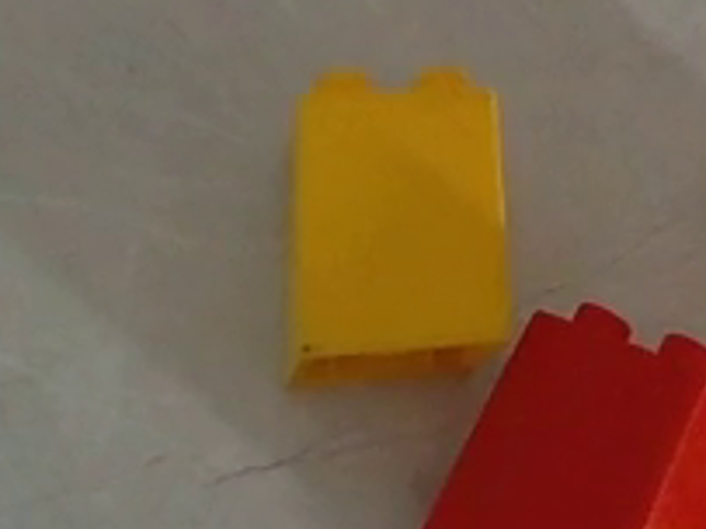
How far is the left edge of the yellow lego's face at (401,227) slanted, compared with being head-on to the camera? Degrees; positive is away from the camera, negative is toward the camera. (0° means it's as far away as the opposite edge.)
-7

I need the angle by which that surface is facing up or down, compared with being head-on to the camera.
13° up

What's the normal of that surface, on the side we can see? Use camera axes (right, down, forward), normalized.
[0.09, -0.20, -0.98]

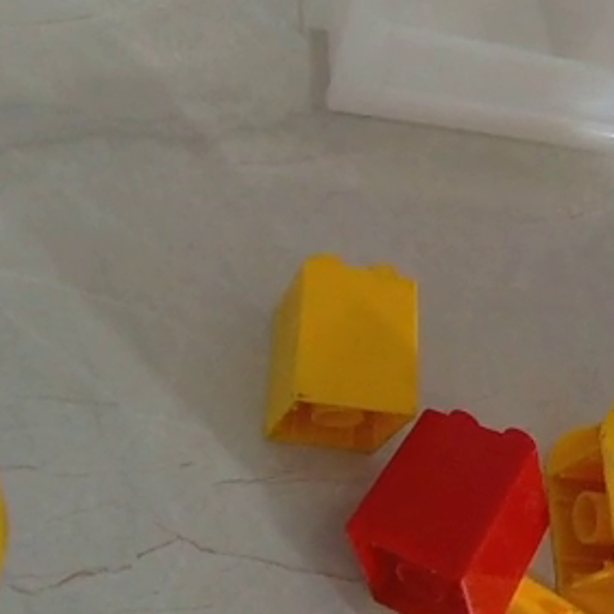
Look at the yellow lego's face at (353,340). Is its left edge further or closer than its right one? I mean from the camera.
closer

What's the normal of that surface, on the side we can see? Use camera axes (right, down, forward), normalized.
[0.26, -0.42, -0.87]

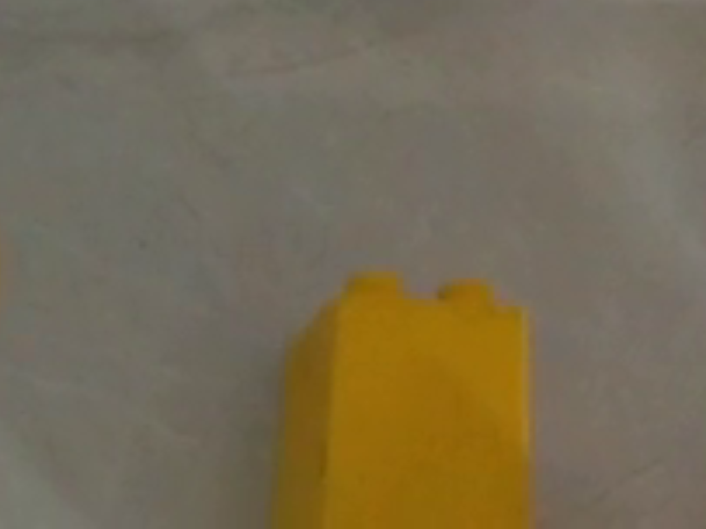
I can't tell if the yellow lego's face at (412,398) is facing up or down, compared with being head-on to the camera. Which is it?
up

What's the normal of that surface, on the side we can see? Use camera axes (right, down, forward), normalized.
[0.27, -0.30, -0.92]

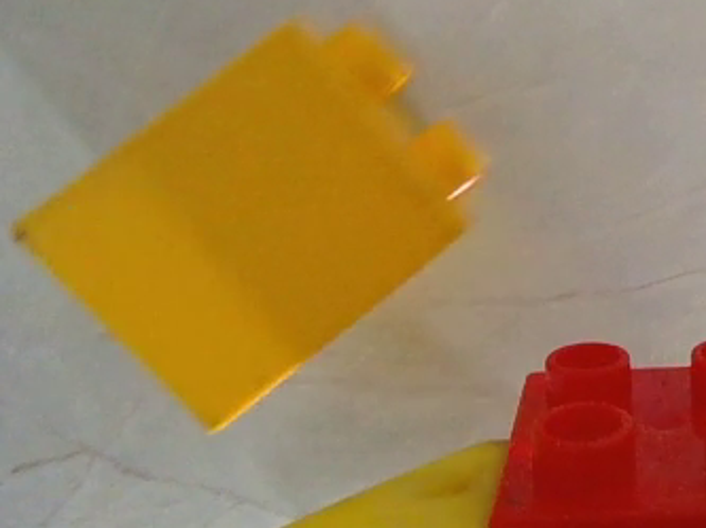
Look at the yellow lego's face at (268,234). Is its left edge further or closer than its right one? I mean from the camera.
further

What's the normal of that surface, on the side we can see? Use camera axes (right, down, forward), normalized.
[-0.14, 0.19, -0.97]

